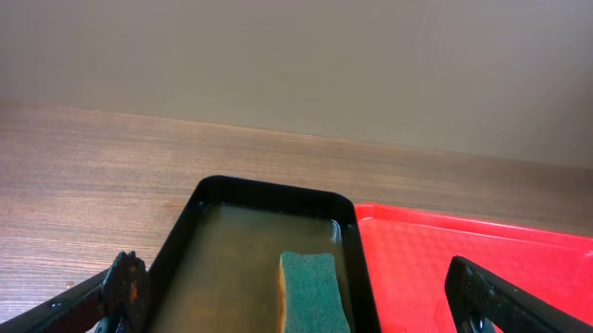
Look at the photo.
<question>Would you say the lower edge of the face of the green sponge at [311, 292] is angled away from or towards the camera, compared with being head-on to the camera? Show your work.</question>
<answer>Normal (right, down, forward): (0.14, -0.85, -0.51)
Result: Towards.</answer>
